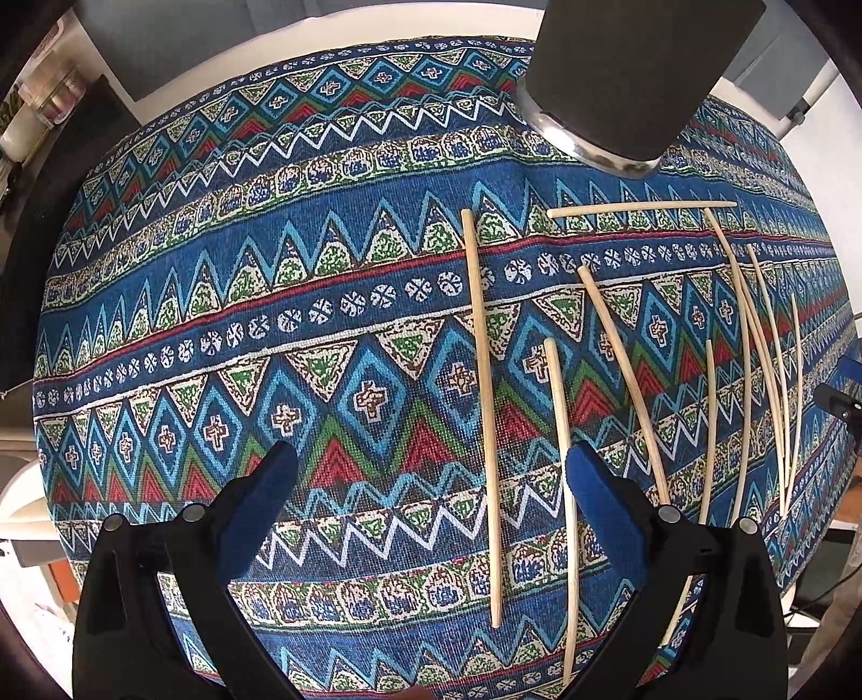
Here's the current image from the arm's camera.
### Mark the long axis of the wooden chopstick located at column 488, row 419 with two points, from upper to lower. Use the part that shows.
column 465, row 209 and column 495, row 628

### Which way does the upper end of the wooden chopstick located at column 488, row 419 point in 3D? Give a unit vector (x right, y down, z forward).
[-0.07, -0.98, 0.19]

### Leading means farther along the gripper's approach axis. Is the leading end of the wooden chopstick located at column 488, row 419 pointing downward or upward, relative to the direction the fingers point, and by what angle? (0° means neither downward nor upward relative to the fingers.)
64 degrees up

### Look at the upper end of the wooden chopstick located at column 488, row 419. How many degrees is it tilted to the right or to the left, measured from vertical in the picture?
4 degrees left

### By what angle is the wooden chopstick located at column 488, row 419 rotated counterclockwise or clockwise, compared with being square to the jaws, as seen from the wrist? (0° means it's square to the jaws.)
5 degrees CCW

